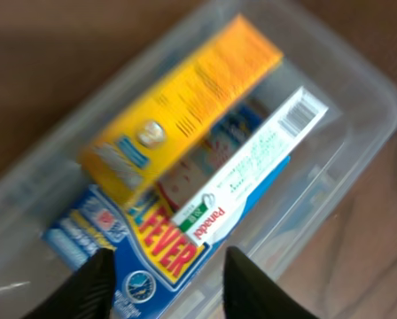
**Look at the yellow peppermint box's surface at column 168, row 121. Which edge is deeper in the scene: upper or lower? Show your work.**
Normal (right, down, forward): (0.17, -0.22, -0.96)
Result: Upper

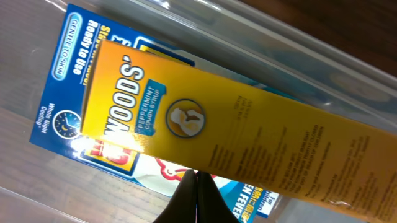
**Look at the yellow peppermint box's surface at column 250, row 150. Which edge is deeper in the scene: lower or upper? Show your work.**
Normal (right, down, forward): (0.02, 0.12, -0.99)
Result: Lower

